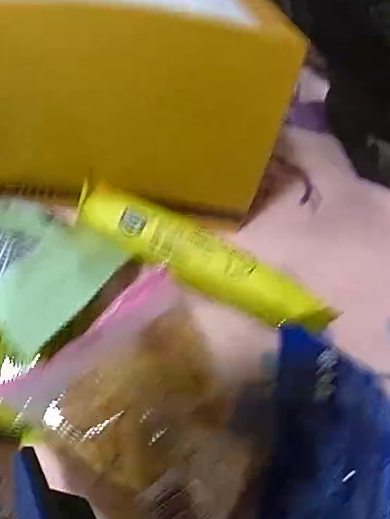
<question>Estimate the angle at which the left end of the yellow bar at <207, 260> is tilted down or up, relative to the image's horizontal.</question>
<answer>up by 29 degrees</answer>
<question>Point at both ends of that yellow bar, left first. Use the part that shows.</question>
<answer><78, 198> and <328, 335></answer>
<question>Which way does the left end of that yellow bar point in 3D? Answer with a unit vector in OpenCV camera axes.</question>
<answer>x=-0.90, y=-0.44, z=0.02</answer>
